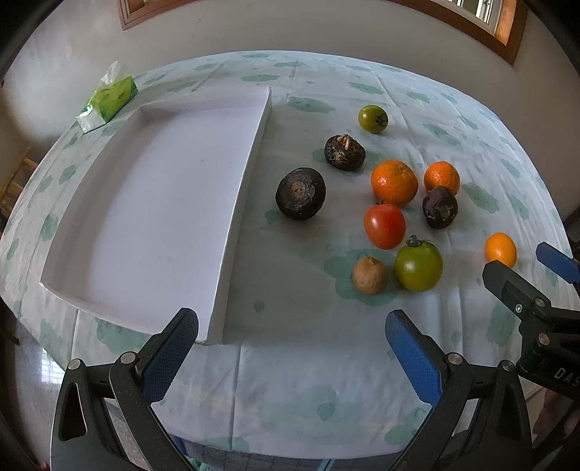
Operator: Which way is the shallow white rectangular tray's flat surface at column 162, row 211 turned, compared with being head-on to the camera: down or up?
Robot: Up.
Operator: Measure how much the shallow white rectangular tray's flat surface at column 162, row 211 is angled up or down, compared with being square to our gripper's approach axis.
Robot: Up by 42°.
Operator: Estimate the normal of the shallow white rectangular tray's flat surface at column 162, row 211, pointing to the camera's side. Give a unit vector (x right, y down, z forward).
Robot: [0.02, -0.48, -0.88]
